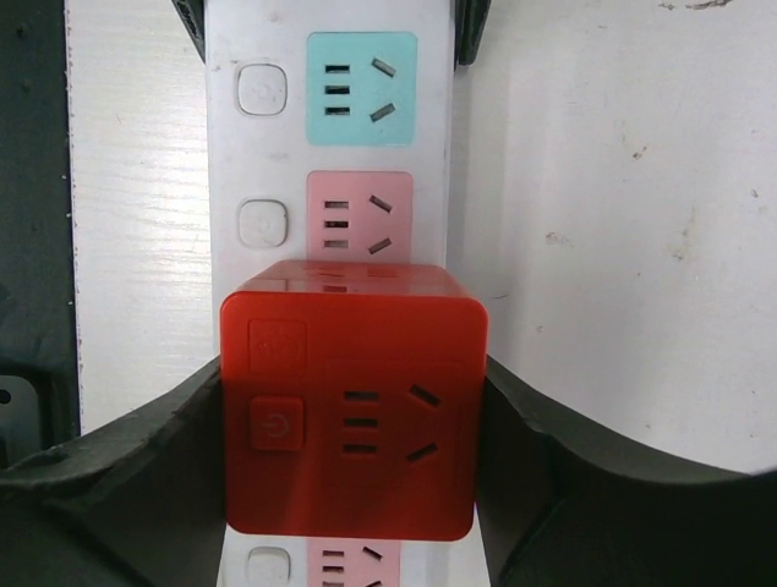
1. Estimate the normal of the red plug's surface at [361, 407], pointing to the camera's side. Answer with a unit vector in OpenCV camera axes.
x=0.04, y=0.15, z=-0.99
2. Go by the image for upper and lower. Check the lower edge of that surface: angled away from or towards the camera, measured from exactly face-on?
Away from the camera.
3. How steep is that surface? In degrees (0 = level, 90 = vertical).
1°.
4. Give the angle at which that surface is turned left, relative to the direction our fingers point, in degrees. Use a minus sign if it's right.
1
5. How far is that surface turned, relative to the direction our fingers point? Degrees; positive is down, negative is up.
-41
